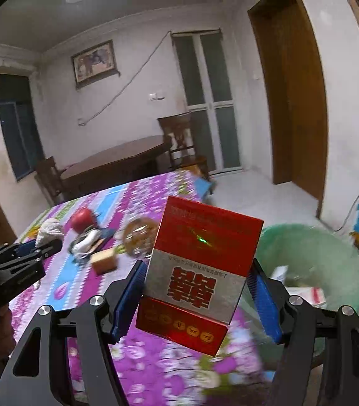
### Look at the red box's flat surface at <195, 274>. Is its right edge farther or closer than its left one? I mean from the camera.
Closer.

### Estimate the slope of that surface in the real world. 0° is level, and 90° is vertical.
51°.

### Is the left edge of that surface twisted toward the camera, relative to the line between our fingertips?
No.

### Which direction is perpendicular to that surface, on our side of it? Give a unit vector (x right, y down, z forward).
[-0.23, -0.18, -0.96]

